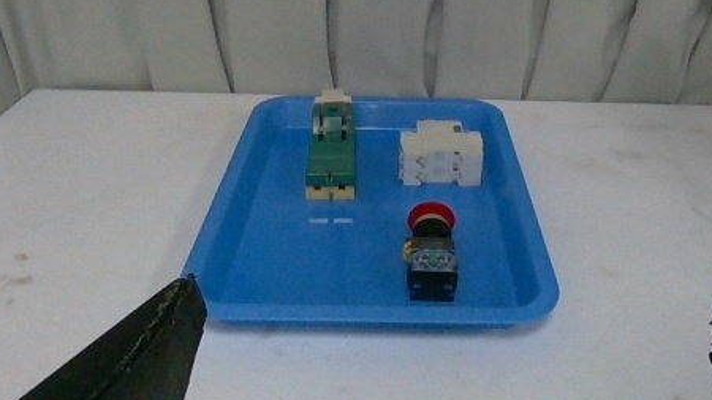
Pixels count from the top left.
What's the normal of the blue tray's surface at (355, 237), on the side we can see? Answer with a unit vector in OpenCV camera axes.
x=-0.03, y=-0.81, z=-0.59
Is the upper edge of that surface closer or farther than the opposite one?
Farther
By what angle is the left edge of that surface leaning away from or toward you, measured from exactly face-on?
3° away from me
